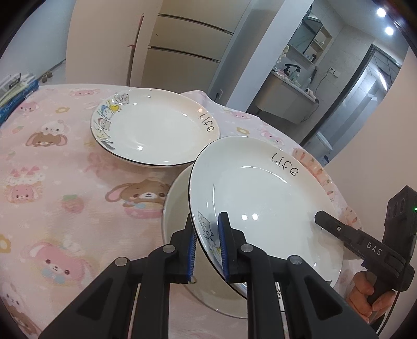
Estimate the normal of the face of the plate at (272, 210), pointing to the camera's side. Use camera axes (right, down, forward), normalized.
[0.32, -0.56, -0.76]
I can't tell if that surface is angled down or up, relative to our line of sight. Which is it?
up
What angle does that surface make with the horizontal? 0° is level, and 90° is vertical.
5 degrees
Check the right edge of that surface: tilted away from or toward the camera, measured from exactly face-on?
away
